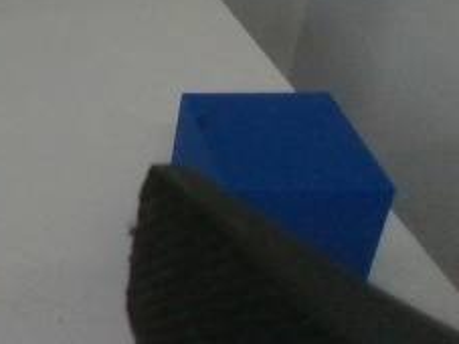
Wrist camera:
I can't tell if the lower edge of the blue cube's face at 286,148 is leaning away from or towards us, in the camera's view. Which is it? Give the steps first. Normal (right, down, forward): (0.20, -0.78, -0.59)
Result: Towards
